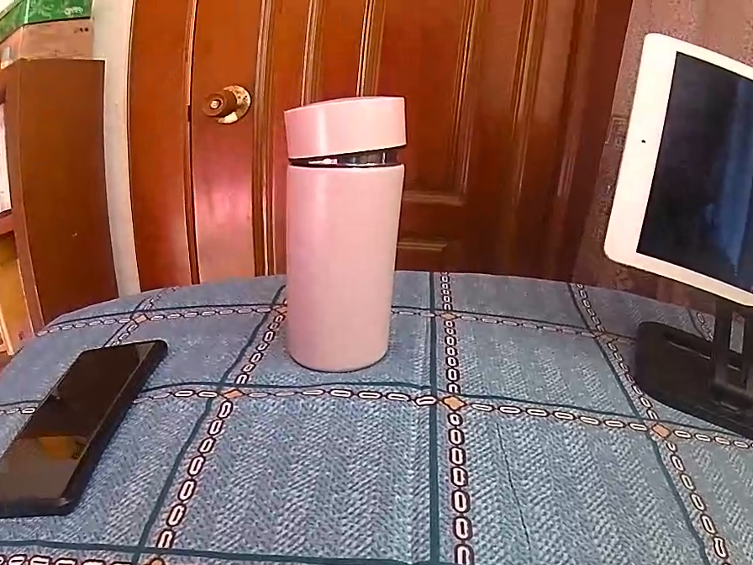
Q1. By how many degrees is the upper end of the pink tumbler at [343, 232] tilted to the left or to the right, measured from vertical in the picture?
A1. right by 1°

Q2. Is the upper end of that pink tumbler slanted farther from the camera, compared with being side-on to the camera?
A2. nope

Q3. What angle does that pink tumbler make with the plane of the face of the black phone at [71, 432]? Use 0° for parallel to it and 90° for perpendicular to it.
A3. 89°

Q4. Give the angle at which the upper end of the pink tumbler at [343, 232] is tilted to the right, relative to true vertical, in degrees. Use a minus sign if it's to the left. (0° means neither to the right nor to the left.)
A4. 0

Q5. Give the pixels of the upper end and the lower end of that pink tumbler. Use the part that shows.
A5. [348, 96] and [343, 371]

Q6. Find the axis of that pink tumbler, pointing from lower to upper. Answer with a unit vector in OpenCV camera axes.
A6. [0.02, -0.93, -0.36]

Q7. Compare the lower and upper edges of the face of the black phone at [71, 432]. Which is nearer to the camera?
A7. lower

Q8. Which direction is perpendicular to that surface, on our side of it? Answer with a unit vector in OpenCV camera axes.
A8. [0.03, -0.94, -0.34]

